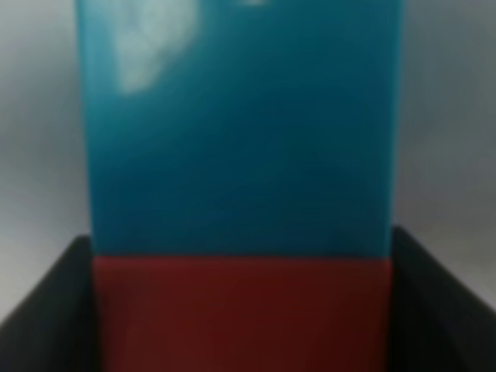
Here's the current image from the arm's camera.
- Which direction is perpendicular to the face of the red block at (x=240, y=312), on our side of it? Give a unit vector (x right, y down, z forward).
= x=0.03, y=0.49, z=-0.87
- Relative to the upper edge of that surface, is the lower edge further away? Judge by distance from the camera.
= yep
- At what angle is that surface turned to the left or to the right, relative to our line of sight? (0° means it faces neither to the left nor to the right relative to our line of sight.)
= to the right by 1 degree
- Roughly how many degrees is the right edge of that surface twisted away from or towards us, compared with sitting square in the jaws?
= towards us by 3 degrees
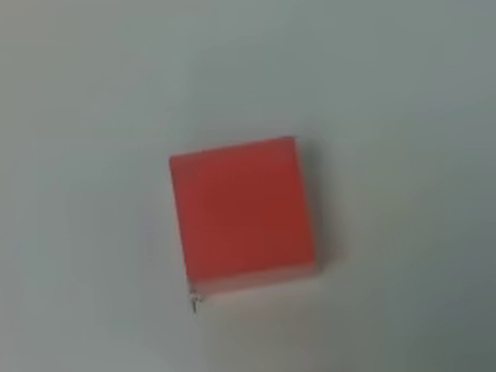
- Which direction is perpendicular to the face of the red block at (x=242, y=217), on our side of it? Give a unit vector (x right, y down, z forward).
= x=-0.02, y=-0.31, z=-0.95
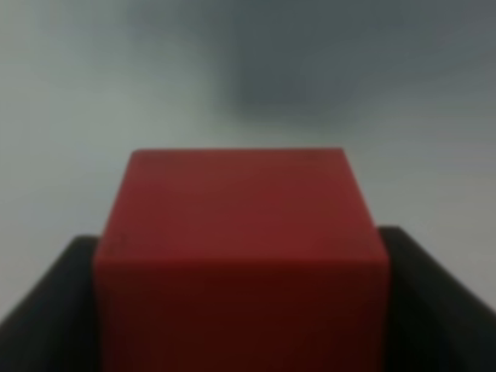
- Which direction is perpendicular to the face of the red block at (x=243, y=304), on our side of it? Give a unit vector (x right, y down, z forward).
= x=0.05, y=0.36, z=-0.93
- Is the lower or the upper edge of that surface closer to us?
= the upper edge
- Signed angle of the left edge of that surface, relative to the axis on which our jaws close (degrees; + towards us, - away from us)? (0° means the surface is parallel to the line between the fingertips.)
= -2
